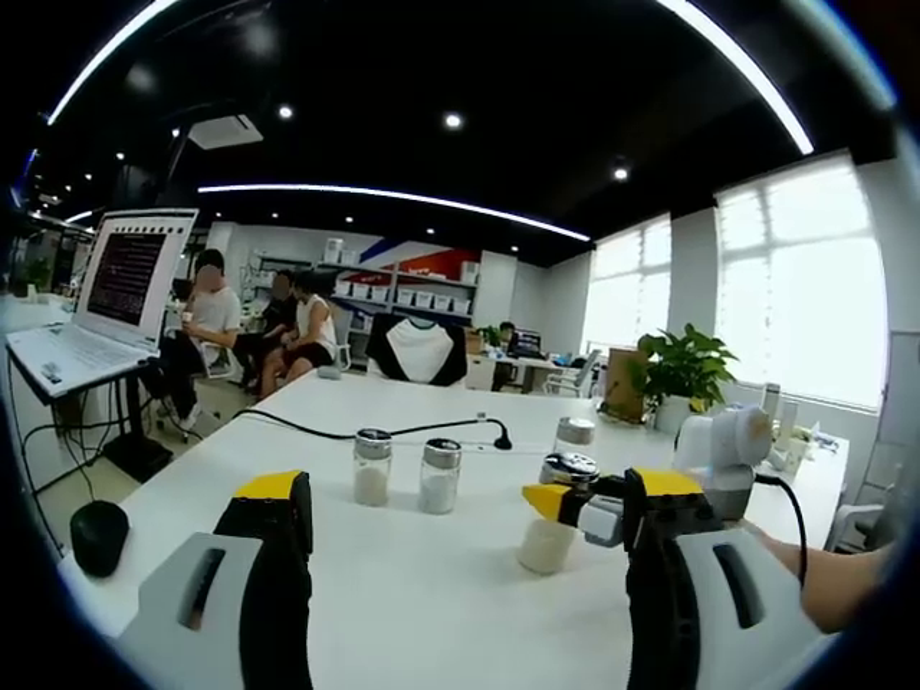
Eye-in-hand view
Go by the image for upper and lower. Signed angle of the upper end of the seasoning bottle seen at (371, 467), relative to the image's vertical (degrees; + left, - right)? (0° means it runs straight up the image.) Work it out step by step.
Ends: upper (373, 429); lower (370, 505)
Result: -2
